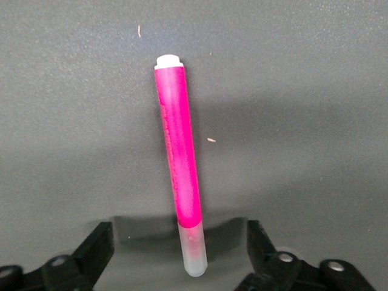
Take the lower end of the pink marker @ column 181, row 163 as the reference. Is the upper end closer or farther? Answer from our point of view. Closer
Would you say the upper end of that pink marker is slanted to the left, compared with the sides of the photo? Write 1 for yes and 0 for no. 1
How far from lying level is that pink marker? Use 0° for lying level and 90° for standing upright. 1 degree
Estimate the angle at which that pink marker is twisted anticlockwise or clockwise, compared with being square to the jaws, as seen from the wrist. Anticlockwise by 6 degrees
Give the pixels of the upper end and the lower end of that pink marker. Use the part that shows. column 166, row 54 and column 198, row 276
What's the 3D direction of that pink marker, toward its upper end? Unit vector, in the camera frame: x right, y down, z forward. (-0.12, -0.96, -0.24)
